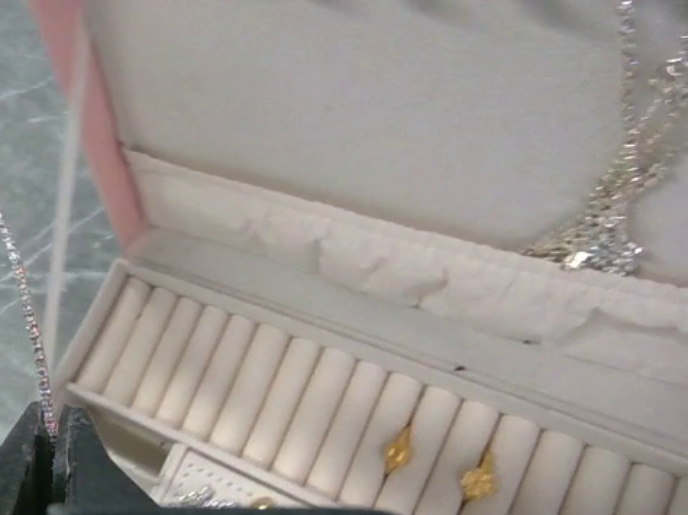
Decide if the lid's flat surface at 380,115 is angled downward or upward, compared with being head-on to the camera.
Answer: Down.
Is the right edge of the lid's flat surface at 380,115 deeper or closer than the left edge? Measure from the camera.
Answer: Closer.
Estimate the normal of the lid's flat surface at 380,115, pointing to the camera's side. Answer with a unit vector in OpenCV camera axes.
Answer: (-0.34, 0.75, -0.57)
